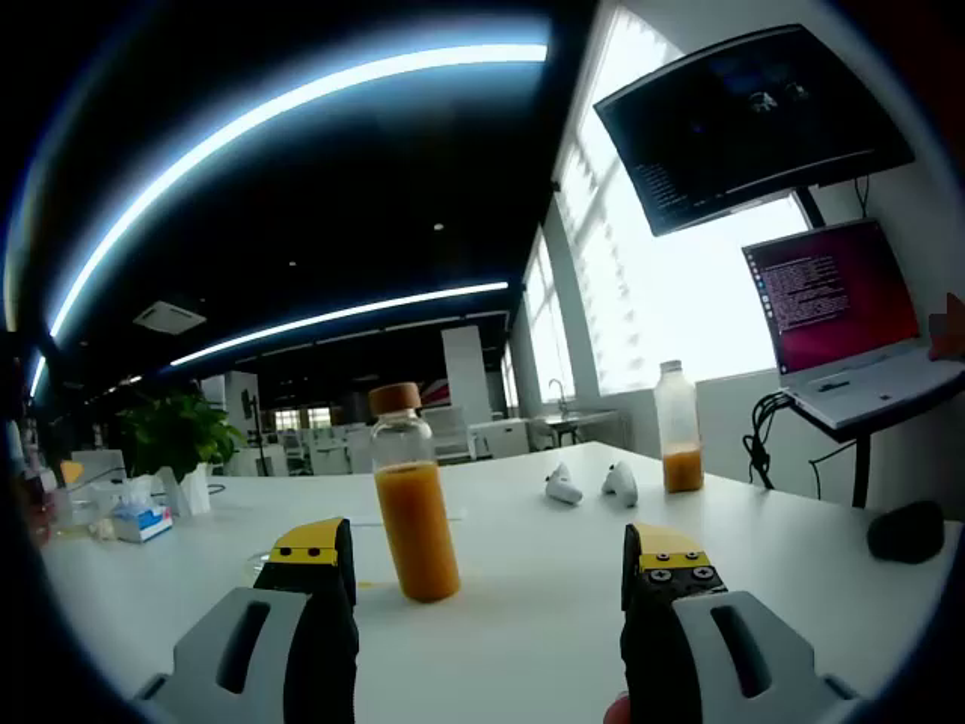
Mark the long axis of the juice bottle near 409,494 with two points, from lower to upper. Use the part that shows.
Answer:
434,600 and 393,384
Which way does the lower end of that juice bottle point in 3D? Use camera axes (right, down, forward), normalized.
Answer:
x=0.15, y=0.97, z=-0.20
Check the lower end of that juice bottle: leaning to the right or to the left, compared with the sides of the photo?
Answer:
To the right.
